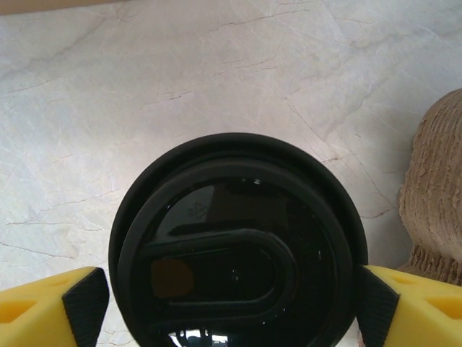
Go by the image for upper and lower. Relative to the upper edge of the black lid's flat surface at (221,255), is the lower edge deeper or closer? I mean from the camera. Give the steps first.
Normal (right, down, forward): x=0.00, y=0.07, z=-1.00
Result: Deeper

